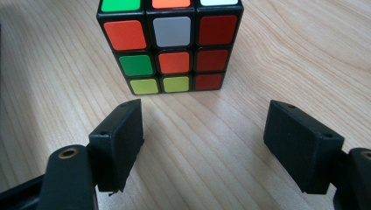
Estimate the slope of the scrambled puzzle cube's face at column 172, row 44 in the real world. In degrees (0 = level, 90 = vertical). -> 90°
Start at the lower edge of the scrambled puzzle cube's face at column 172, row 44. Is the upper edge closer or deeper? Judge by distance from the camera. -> closer
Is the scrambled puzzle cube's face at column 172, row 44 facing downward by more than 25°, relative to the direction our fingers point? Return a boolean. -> true
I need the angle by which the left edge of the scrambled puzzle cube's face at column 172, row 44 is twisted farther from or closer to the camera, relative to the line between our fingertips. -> 4° closer
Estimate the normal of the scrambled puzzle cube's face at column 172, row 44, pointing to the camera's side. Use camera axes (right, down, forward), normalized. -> [0.07, 0.87, -0.49]
